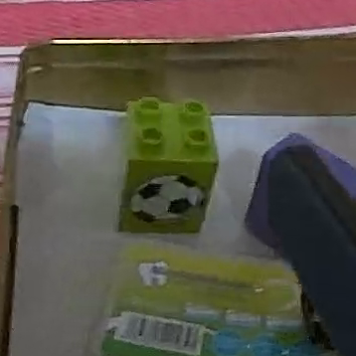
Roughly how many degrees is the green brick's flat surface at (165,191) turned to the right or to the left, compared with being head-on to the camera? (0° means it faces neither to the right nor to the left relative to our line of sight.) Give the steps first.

Normal (right, down, forward): (0.09, 0.68, -0.73)
Result: 6 degrees to the right

